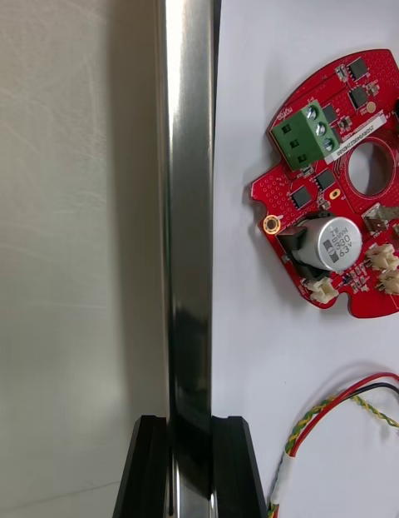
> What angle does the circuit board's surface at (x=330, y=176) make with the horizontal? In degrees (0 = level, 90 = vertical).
3 degrees
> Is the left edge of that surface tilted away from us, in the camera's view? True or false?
False
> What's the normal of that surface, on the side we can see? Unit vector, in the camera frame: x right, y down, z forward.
x=0.30, y=0.18, z=-0.94
